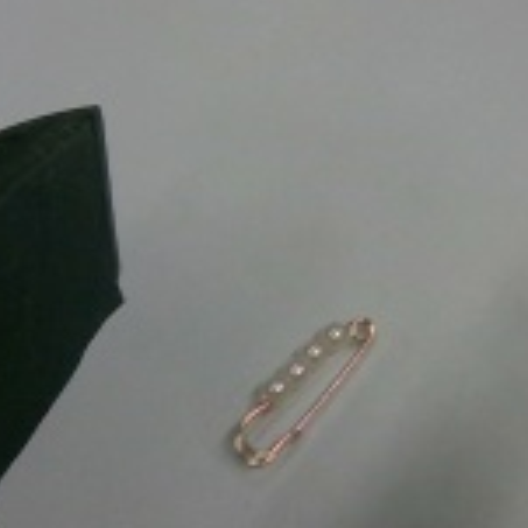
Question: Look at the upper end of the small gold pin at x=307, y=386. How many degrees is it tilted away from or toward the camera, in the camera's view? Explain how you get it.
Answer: Ends: upper x=367, y=318; lower x=242, y=458
Axis, lower to upper (right, down, forward): (0.66, -0.59, 0.46)
Result: away from the camera by 24°

